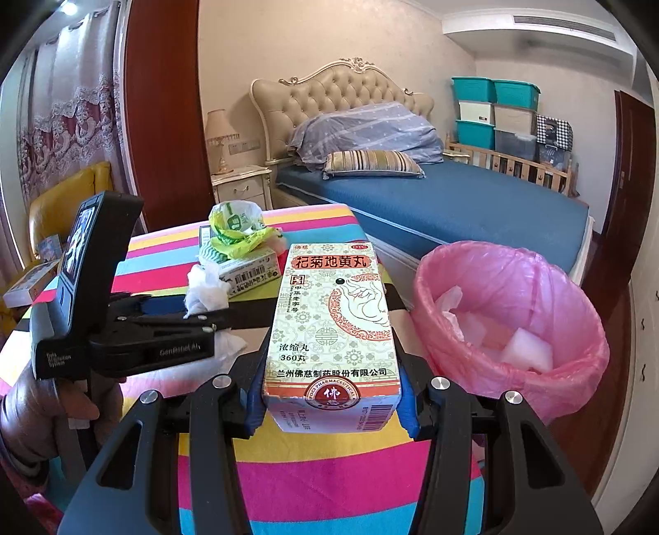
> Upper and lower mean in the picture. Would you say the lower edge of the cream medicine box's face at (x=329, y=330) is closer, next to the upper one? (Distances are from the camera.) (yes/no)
Yes.
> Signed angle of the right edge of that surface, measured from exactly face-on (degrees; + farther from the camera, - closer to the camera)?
-6
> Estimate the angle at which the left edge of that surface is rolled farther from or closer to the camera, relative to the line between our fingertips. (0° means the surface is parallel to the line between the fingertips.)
Farther by 5 degrees.
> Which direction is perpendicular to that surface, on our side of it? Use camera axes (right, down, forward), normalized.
[-0.08, -0.76, -0.65]
